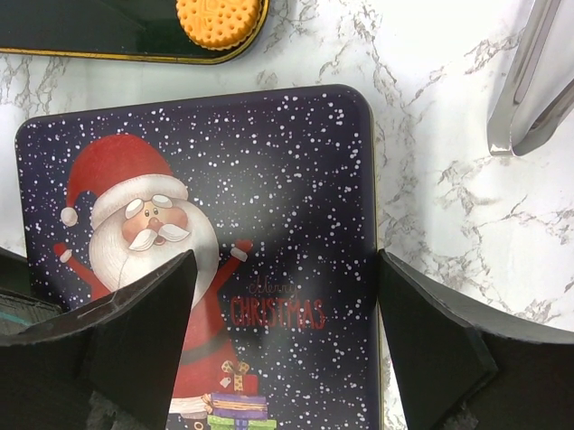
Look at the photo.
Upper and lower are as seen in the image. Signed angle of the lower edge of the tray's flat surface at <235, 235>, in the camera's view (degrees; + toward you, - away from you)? -9
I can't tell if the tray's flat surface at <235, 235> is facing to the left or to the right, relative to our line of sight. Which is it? Left.
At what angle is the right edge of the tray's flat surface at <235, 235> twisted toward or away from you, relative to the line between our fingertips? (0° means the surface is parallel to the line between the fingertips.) Toward by 12°.
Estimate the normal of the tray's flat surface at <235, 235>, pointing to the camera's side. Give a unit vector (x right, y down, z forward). (-0.21, 0.09, -0.97)
